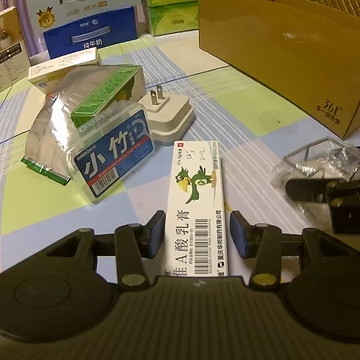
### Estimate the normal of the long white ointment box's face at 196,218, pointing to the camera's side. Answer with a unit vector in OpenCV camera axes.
x=-0.05, y=-0.63, z=-0.77

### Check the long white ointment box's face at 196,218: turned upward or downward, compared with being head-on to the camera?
Upward

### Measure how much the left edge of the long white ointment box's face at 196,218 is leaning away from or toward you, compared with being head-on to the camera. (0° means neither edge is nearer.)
0°

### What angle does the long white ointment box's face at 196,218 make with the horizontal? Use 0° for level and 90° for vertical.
2°

